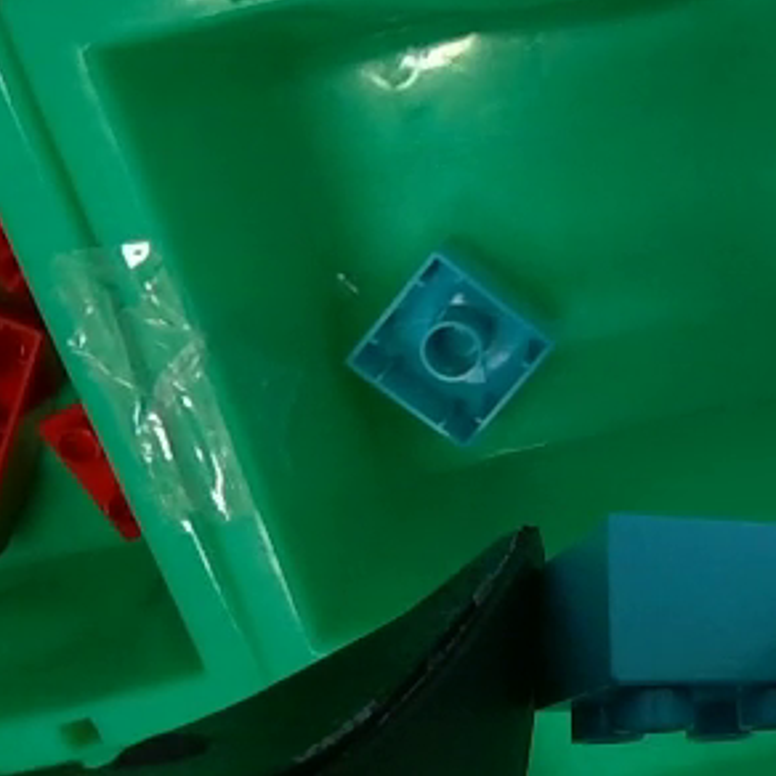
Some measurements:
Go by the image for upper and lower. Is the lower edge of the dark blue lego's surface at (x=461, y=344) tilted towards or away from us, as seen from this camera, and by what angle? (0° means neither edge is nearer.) Away by 4°
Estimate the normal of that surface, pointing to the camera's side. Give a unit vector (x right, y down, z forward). x=-0.10, y=0.11, z=-0.99
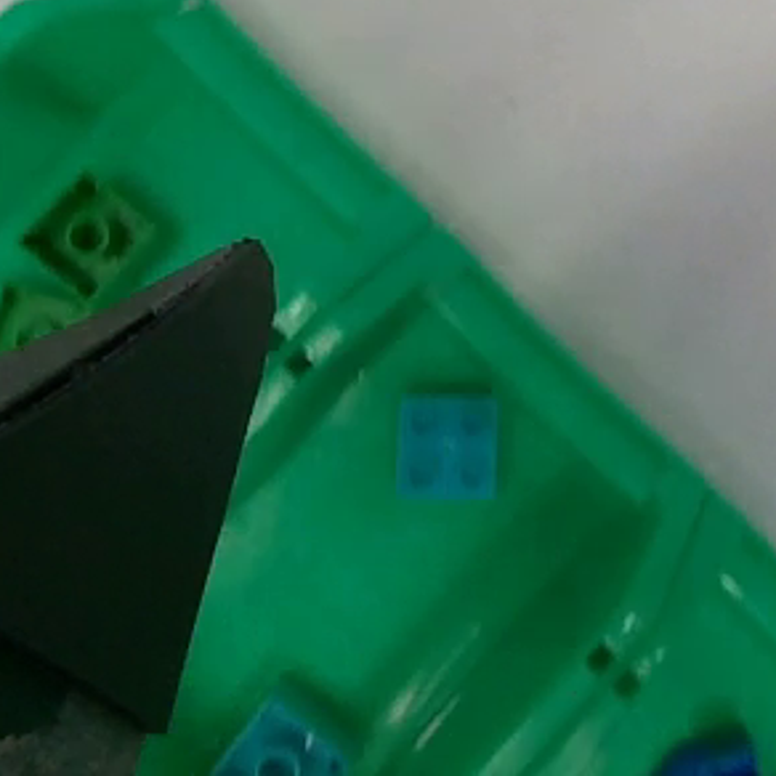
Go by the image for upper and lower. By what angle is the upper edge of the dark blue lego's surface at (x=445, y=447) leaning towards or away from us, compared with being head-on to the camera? Towards by 6°
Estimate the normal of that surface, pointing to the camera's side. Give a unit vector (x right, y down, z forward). x=-0.06, y=0.05, z=-1.00
